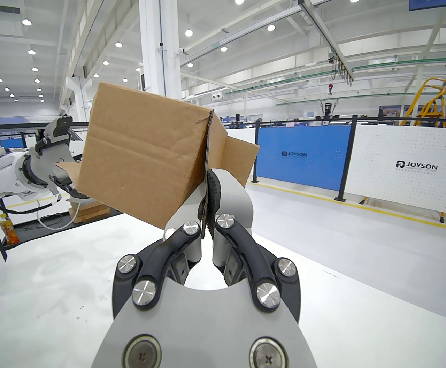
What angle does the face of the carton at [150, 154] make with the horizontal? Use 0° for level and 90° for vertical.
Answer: 79°
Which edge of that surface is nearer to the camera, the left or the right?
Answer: right
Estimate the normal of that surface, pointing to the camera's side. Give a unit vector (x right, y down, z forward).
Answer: [-0.09, 0.12, -0.99]
